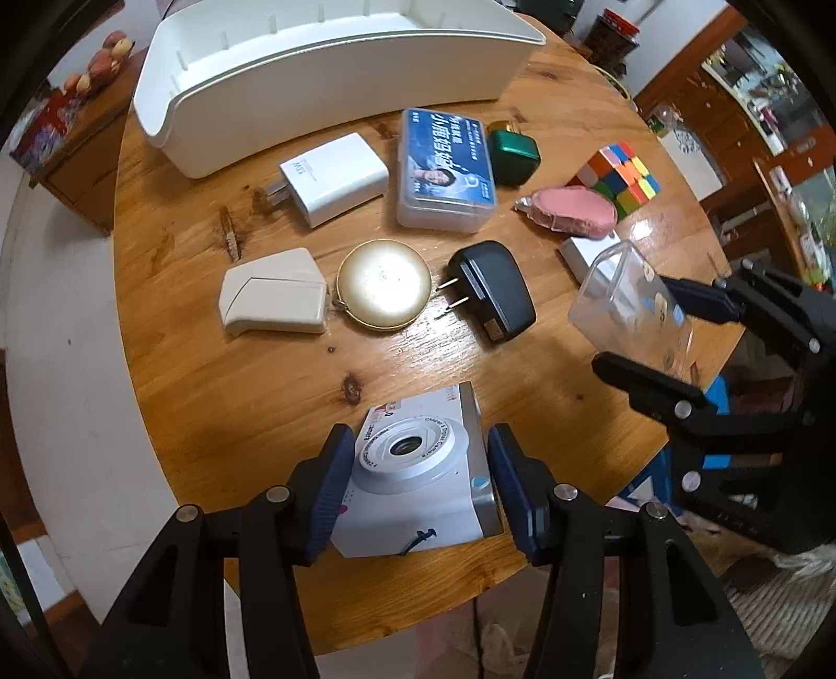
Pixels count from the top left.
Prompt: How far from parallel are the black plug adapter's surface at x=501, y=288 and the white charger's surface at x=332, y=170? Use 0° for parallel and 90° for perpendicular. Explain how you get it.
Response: Normal (right, down, forward): x=0.22, y=-0.14, z=-0.97
Other normal: x=0.20, y=-0.15, z=-0.97
Result: 1 degree

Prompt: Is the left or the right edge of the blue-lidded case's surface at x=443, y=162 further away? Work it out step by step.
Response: Normal (right, down, forward): x=0.19, y=-0.16, z=-0.97
Result: The right edge

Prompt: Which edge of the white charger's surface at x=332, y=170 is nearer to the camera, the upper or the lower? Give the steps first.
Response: Normal (right, down, forward): x=0.20, y=-0.15, z=-0.97
Result: The lower edge

